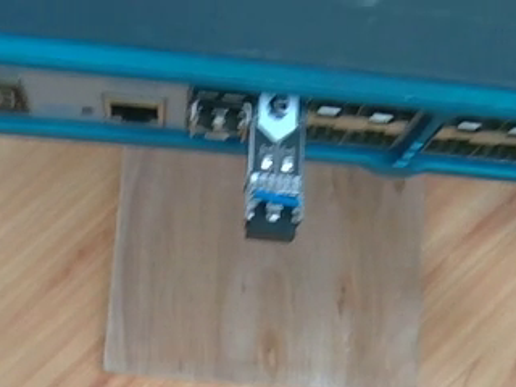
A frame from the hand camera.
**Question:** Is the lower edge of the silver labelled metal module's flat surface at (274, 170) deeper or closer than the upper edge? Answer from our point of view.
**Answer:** Closer.

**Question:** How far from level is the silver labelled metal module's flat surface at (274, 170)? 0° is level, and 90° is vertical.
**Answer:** 12 deg.

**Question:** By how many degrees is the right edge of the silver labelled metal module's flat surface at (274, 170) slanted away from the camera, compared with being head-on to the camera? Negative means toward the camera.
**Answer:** 0

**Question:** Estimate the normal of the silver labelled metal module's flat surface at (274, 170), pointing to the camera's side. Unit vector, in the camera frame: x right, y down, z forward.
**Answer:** x=-0.02, y=-0.33, z=-0.94

